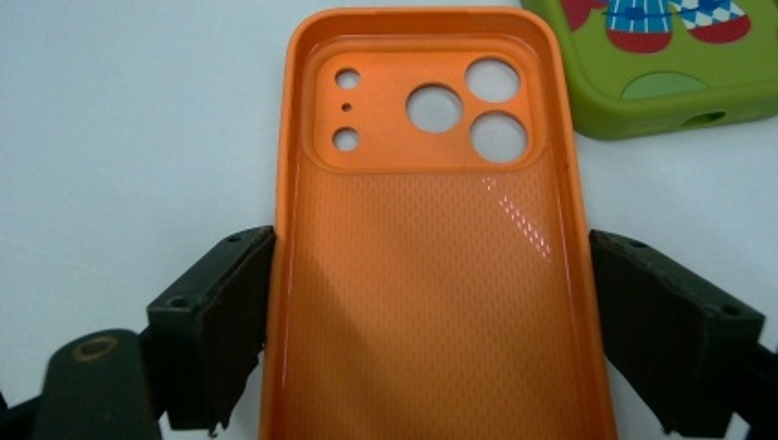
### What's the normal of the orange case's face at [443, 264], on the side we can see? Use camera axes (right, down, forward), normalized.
(0.00, -0.27, -0.96)

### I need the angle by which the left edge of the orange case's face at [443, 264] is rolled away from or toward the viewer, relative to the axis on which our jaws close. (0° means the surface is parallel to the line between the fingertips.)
0 degrees

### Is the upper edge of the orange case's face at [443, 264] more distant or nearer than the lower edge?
more distant

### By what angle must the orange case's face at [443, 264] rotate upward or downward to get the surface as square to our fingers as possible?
turn it down by 33 degrees

